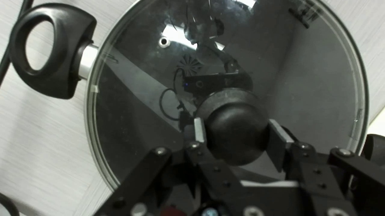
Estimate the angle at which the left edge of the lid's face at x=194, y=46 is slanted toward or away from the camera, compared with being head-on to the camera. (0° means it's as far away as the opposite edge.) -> toward the camera by 1°
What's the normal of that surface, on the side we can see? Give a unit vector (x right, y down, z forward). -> x=0.01, y=0.29, z=-0.96
